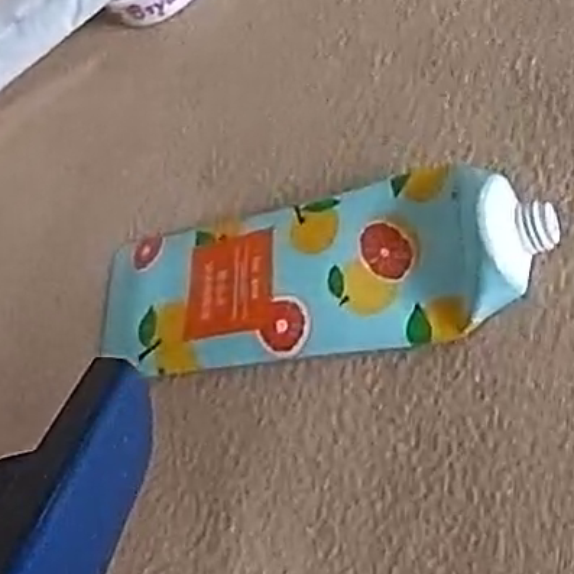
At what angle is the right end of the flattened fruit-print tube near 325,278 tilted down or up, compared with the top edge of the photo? Up by 12 degrees
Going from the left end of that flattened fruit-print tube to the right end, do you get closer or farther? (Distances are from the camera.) Closer
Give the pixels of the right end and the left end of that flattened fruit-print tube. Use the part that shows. 559,224 and 91,326
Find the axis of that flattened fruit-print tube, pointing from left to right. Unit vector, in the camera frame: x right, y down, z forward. x=0.89, y=-0.19, z=-0.42
